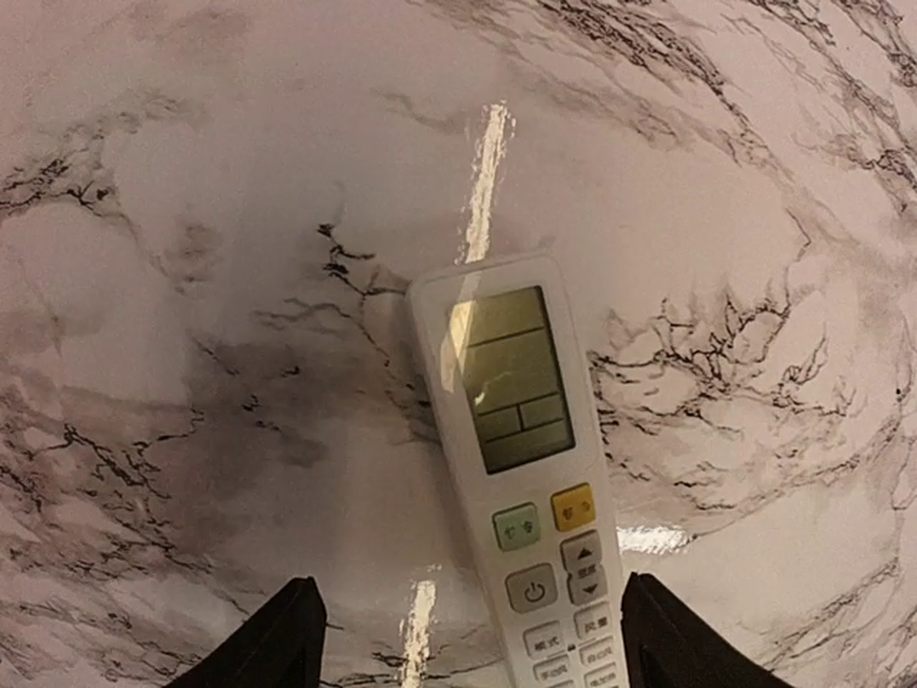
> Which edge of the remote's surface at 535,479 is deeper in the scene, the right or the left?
The right edge.
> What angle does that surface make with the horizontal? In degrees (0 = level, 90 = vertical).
5 degrees.
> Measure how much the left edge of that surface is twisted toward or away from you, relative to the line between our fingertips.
Toward me by 11 degrees.
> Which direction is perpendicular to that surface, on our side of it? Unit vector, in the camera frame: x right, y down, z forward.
x=0.15, y=-0.02, z=-0.99
